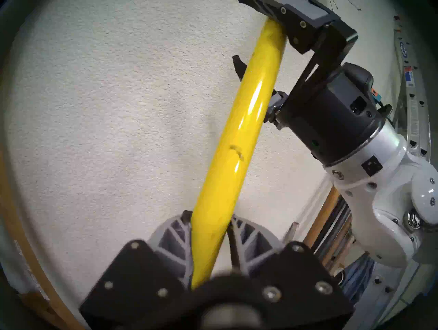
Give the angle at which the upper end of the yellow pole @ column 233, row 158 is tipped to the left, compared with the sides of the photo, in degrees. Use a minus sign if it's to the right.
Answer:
-19
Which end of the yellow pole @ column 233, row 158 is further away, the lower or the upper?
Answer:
upper
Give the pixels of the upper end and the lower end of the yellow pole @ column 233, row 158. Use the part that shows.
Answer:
column 278, row 21 and column 188, row 286
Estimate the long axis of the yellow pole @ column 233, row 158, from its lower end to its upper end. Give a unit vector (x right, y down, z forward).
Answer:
x=0.33, y=-0.94, z=0.13
